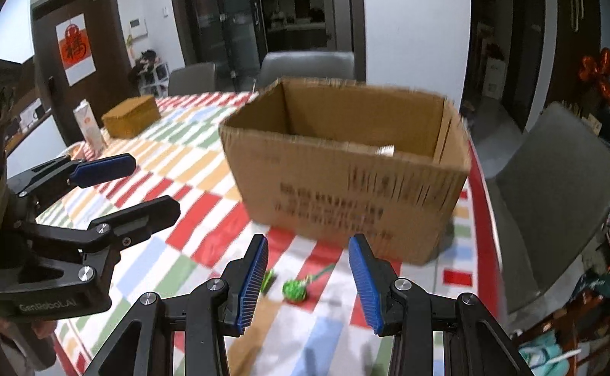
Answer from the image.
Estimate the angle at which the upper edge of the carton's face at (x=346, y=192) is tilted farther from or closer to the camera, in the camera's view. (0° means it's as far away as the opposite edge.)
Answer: closer to the camera by 46 degrees
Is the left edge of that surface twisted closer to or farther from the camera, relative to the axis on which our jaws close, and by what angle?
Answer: farther from the camera by 23 degrees
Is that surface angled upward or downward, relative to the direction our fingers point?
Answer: downward
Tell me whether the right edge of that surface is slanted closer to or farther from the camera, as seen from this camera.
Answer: closer to the camera
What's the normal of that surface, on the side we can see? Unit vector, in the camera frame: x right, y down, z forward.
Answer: [-0.40, 0.67, -0.62]
